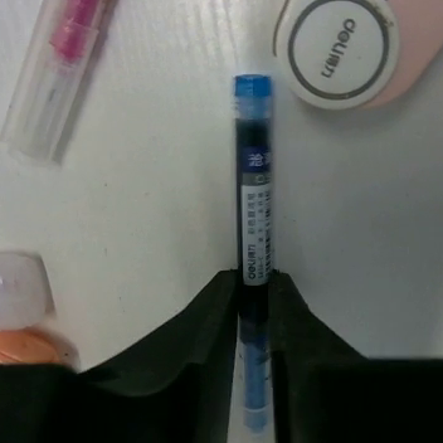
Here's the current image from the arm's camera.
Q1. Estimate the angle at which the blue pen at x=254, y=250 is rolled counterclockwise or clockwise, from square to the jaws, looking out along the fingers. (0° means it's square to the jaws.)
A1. 2° clockwise

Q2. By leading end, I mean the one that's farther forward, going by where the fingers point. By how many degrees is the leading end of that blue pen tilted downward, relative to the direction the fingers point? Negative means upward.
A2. -61

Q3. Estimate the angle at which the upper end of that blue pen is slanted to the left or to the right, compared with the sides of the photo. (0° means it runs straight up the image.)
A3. 0°

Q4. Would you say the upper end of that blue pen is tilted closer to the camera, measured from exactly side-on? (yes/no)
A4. yes

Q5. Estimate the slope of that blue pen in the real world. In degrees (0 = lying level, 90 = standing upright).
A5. 0°

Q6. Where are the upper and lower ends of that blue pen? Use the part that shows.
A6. x=254, y=76 and x=253, y=432

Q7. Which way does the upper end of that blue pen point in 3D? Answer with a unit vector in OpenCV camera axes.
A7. (-0.02, -0.94, -0.35)

